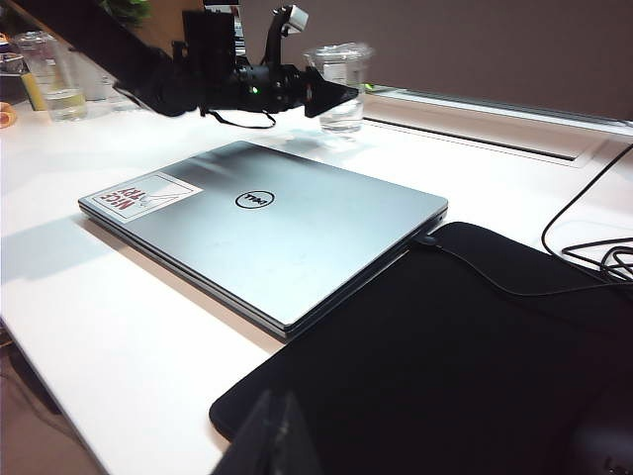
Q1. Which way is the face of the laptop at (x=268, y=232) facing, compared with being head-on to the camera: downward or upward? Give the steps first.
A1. Normal (right, down, forward): (-0.06, -0.85, -0.53)
Result: Upward

